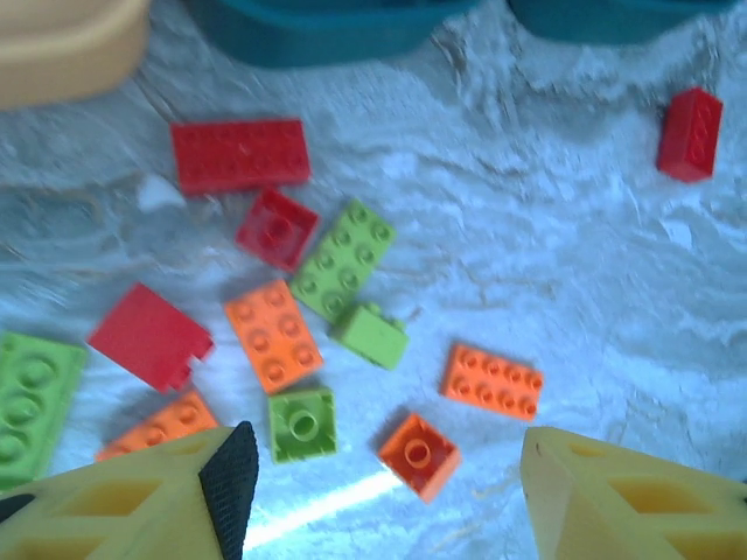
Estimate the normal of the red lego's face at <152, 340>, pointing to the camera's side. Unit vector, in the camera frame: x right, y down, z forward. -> (0.31, -0.06, -0.95)
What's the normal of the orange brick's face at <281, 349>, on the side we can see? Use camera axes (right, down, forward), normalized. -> (0.31, -0.07, -0.95)
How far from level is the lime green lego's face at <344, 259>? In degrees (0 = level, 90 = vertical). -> 1°
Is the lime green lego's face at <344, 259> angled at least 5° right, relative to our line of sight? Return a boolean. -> true
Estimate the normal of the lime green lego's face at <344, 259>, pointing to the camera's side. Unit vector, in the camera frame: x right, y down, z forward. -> (0.34, -0.06, -0.94)
